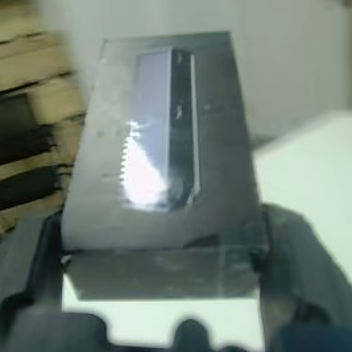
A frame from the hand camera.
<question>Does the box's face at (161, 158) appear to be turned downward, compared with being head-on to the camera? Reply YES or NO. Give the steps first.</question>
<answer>Normal (right, down, forward): [-0.02, -0.70, -0.71]
Result: NO</answer>
